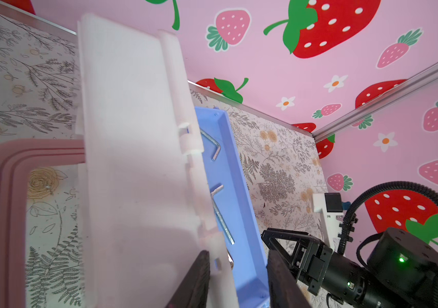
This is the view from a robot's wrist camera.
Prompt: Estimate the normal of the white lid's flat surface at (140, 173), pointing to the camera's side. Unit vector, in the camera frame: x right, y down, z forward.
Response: (0.37, -0.34, -0.86)

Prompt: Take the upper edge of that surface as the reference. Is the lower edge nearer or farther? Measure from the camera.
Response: nearer

